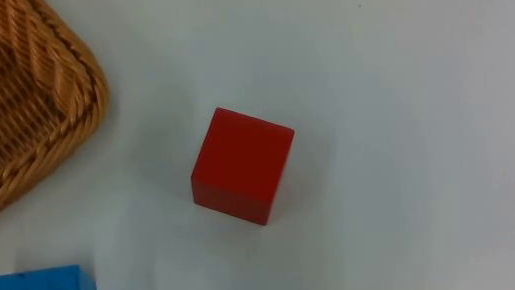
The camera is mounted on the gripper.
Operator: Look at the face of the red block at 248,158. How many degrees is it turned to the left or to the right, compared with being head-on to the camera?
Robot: right by 3 deg
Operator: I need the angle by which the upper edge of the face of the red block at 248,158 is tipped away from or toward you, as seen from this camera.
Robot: away by 23 deg
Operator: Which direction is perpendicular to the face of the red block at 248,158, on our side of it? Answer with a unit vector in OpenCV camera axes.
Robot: (0.06, -0.41, -0.91)
